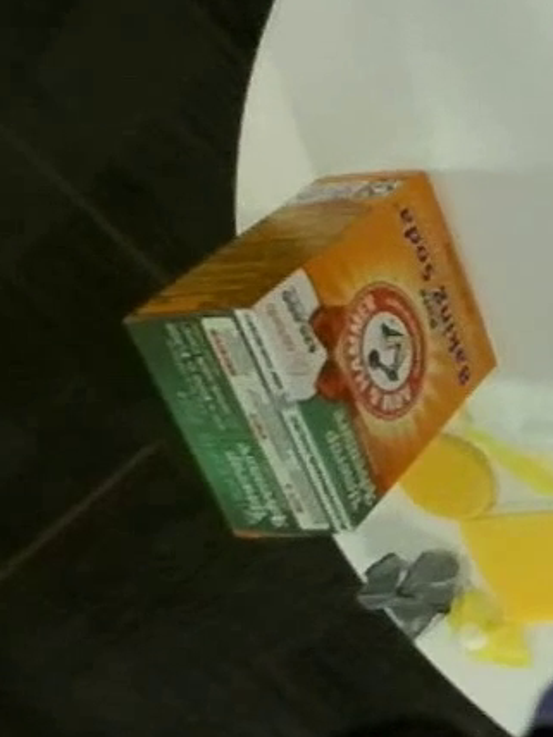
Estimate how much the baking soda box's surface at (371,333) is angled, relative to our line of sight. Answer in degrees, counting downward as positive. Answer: -7
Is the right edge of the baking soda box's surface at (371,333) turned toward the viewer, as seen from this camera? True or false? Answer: false
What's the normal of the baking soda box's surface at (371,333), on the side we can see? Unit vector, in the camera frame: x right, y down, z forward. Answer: x=0.78, y=-0.06, z=-0.63
